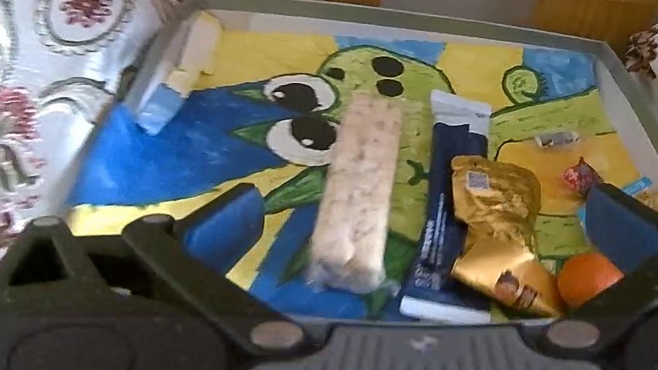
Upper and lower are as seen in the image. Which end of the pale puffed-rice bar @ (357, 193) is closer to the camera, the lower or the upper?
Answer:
lower
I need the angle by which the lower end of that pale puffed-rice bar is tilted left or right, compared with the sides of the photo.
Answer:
11 degrees left
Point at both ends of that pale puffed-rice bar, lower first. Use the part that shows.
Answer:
(338, 290) and (377, 96)
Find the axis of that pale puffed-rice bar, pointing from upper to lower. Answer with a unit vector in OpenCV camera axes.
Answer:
x=-0.19, y=0.75, z=-0.63
